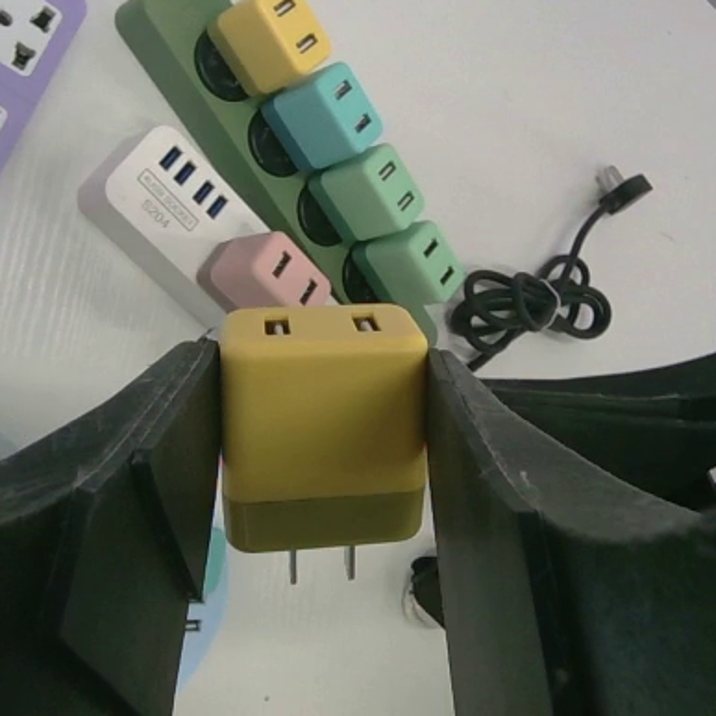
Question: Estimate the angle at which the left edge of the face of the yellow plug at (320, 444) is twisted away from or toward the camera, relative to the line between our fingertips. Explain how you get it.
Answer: Normal (right, down, forward): [0.15, 0.42, -0.90]
Line between the fingertips: [1.00, 0.01, 0.00]
Result: Toward by 9 degrees

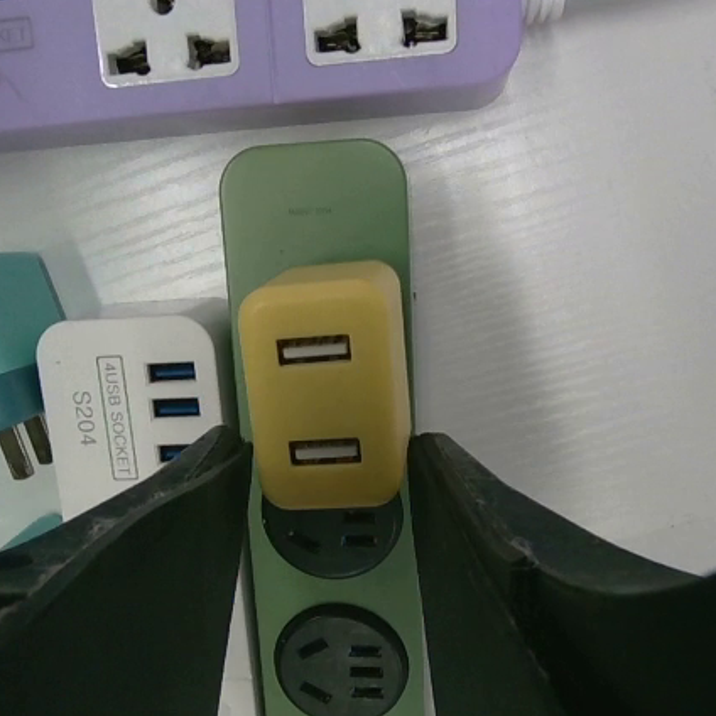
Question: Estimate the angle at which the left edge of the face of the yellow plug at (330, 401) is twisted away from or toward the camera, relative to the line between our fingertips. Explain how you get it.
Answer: Normal (right, down, forward): [-0.03, 0.24, -0.97]
Line between the fingertips: [1.00, 0.01, 0.03]
Result: Away by 3 degrees

